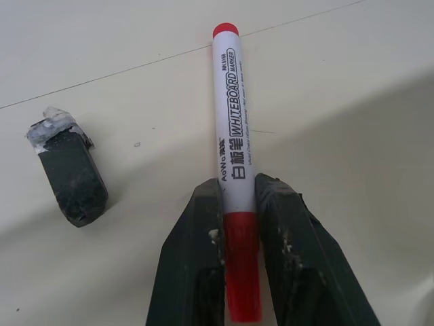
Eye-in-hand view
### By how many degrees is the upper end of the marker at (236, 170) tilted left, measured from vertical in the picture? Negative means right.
4

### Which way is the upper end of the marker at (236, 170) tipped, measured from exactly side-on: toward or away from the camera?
Away from the camera.

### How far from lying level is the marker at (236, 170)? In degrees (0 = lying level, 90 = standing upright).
2 degrees.

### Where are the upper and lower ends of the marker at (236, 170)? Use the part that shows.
(225, 23) and (247, 321)

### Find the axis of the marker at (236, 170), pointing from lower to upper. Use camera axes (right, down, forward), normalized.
[-0.03, -0.90, 0.43]

